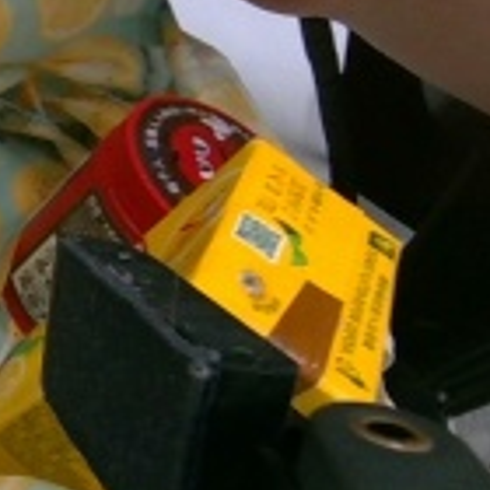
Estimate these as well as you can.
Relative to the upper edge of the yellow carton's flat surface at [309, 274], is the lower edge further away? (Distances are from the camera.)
no
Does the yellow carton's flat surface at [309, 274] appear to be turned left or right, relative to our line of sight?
right
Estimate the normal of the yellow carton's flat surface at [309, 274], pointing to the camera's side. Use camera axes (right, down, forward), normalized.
x=0.67, y=-0.54, z=-0.51
